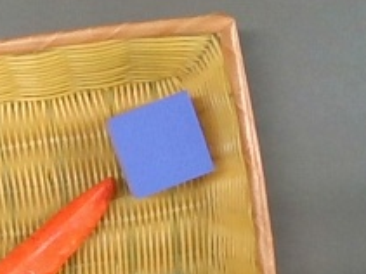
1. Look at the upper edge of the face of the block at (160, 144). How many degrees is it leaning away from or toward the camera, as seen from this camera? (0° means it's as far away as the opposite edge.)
away from the camera by 1°
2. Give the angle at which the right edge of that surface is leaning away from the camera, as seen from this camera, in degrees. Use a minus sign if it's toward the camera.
3
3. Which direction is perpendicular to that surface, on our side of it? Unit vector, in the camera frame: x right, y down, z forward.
[0.09, -0.03, -1.00]
